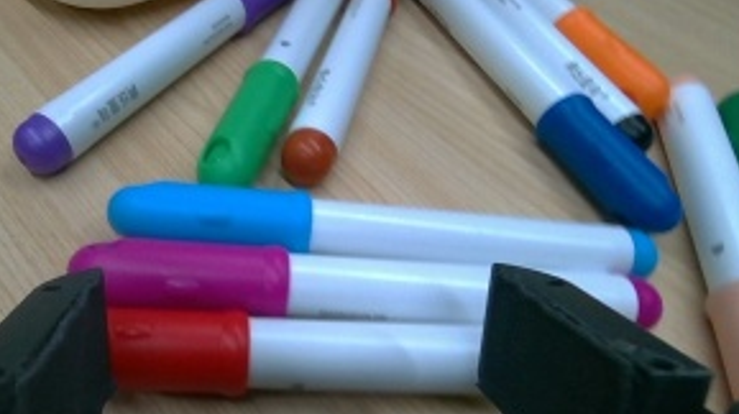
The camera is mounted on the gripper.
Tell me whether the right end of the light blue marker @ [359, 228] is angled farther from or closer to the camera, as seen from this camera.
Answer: Farther from the camera.
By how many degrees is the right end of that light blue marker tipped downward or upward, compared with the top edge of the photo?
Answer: Downward by 5 deg.
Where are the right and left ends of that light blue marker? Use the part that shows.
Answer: [656, 256] and [108, 205]
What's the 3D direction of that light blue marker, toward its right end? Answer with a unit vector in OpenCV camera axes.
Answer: [0.96, 0.10, 0.26]
